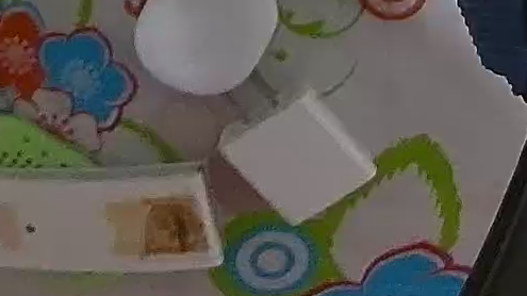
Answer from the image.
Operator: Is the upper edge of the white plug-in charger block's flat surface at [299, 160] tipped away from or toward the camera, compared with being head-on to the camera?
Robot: Toward
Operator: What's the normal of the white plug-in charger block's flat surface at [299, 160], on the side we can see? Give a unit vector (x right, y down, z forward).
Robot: [-0.03, 0.39, -0.92]
